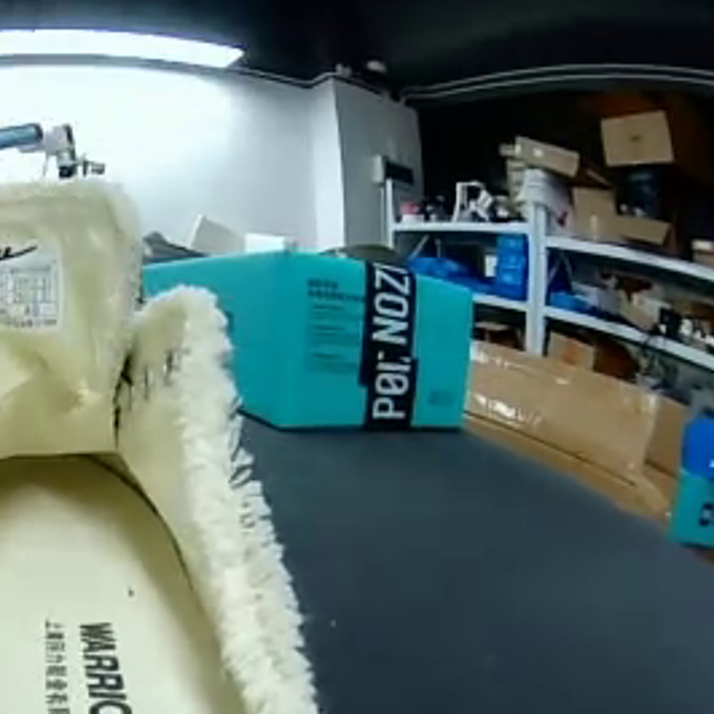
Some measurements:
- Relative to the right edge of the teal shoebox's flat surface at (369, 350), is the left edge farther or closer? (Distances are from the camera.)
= Closer.
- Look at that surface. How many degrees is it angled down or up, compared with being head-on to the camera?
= 10 deg down.
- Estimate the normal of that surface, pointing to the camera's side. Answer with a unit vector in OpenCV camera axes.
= (0.62, 0.14, -0.77)
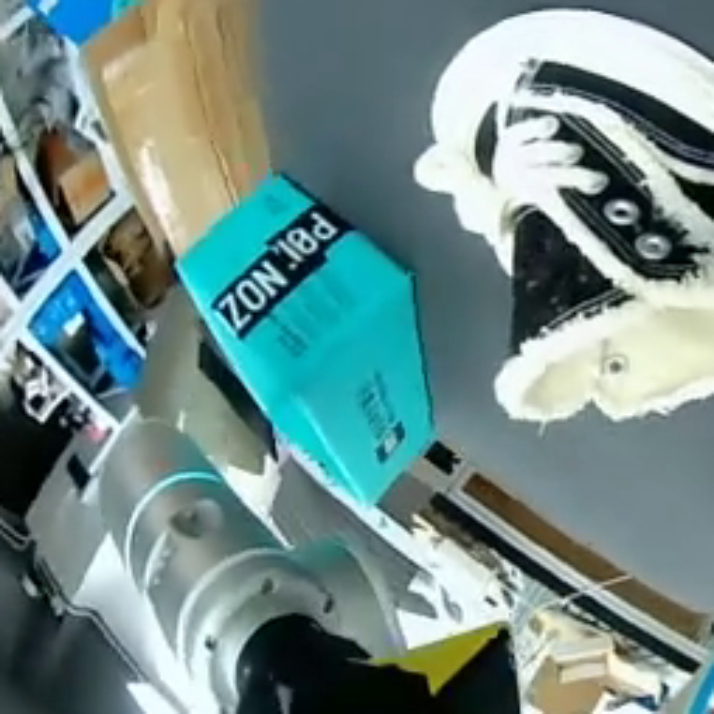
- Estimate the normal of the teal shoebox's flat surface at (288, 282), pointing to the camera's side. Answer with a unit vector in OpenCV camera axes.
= (-0.16, -0.49, -0.86)
